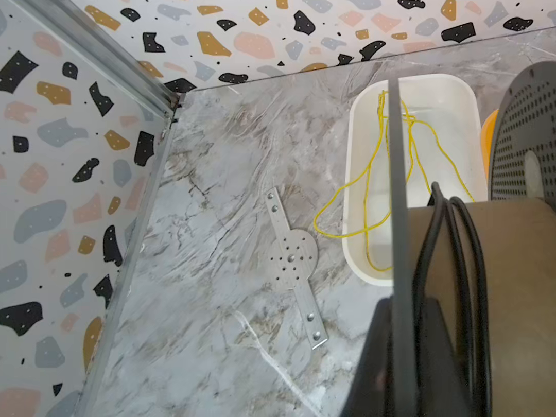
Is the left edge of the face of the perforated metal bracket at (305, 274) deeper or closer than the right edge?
Deeper.
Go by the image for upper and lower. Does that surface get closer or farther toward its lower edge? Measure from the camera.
Closer.
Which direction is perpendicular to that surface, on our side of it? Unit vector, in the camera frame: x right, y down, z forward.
(-0.43, -0.33, -0.84)
